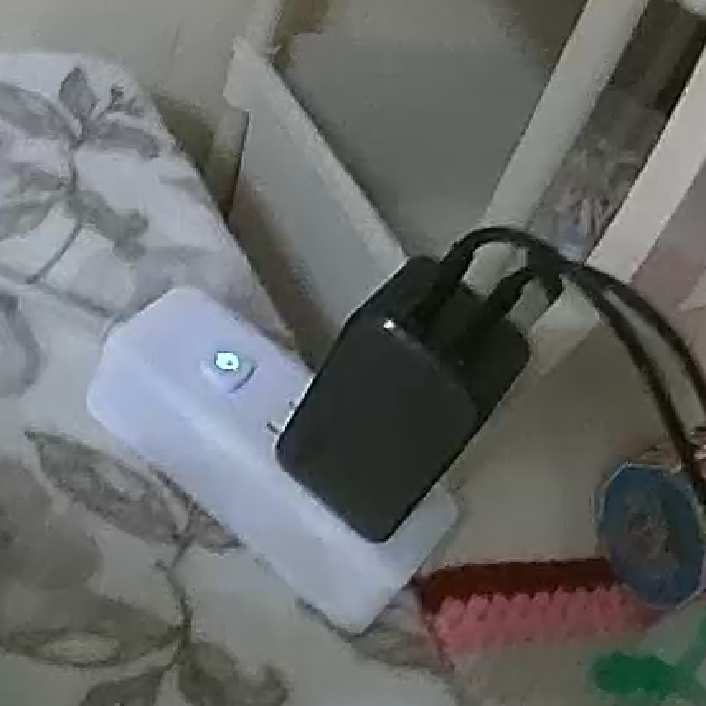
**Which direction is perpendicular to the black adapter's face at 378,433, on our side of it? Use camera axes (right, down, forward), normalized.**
(-0.48, 0.45, -0.75)

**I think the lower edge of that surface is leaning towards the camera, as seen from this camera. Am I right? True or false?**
false

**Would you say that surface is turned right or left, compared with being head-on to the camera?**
left

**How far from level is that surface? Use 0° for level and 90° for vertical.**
89°

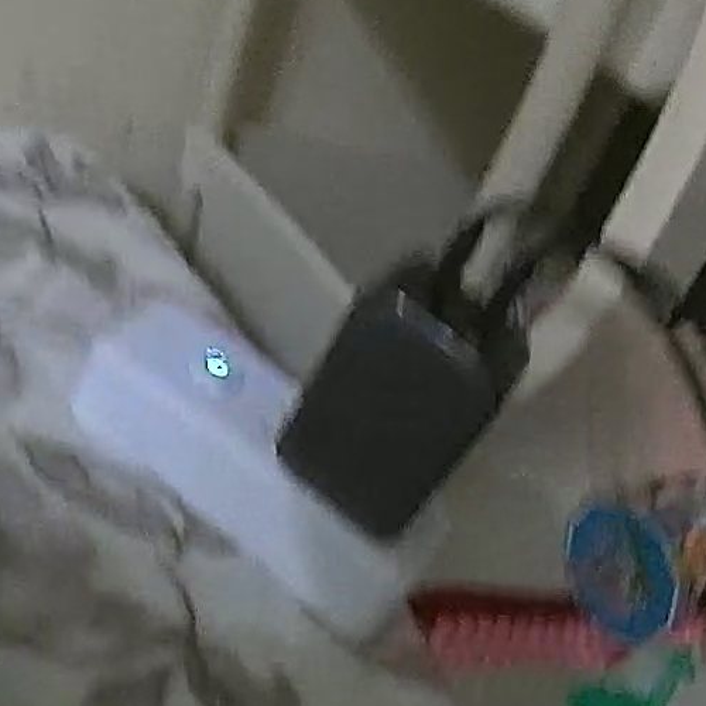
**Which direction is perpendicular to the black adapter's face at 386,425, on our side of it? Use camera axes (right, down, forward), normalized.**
(-0.40, 0.37, -0.84)

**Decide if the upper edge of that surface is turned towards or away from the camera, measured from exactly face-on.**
towards

